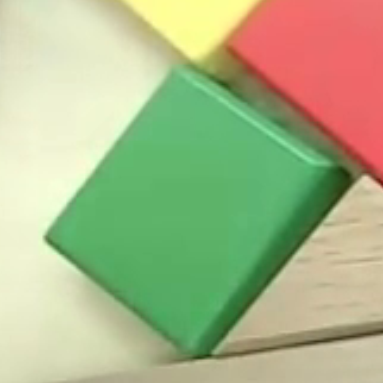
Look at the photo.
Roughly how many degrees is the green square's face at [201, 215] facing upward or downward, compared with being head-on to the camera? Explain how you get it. Normal (right, down, forward): x=-0.59, y=-0.28, z=-0.76
Result: 19° up
